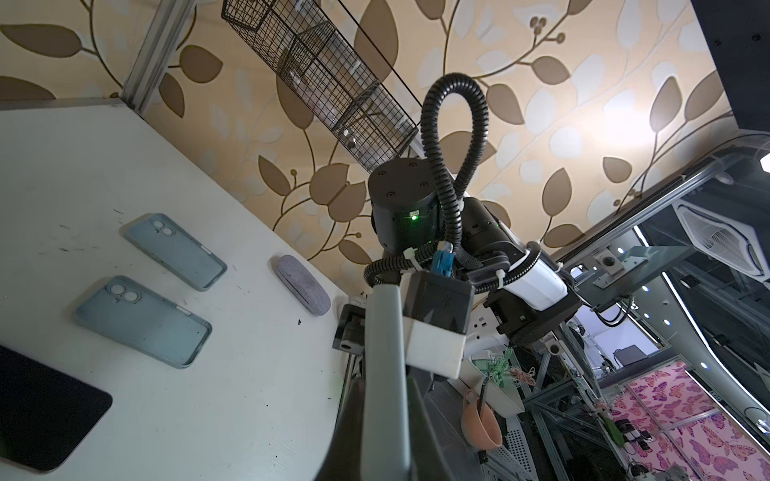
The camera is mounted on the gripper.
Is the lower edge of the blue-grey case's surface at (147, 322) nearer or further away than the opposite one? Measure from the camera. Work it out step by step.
Normal (right, down, forward): x=0.71, y=-0.60, z=-0.36
Result: nearer
